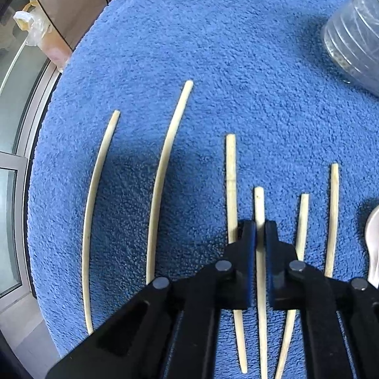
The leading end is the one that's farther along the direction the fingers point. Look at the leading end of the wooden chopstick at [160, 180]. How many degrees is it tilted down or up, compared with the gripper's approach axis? up by 68 degrees
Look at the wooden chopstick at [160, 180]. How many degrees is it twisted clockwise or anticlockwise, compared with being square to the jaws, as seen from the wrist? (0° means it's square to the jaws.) clockwise by 11 degrees
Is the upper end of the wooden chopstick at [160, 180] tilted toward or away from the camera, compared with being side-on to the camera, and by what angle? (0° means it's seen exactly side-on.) toward the camera by 2 degrees
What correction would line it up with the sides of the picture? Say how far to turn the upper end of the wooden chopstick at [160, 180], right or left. turn it left by 11 degrees
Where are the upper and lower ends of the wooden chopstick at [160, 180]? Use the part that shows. [189, 79] and [149, 284]
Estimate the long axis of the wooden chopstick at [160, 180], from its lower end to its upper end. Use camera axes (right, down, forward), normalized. (0.19, -0.98, -0.03)
